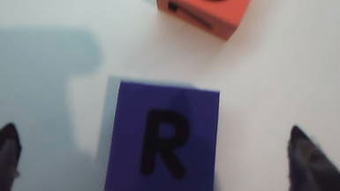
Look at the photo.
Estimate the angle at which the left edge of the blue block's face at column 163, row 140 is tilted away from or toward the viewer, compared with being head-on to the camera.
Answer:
1° away.
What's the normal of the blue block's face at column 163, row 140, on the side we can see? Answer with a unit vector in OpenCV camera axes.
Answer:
(0.00, -0.06, -1.00)
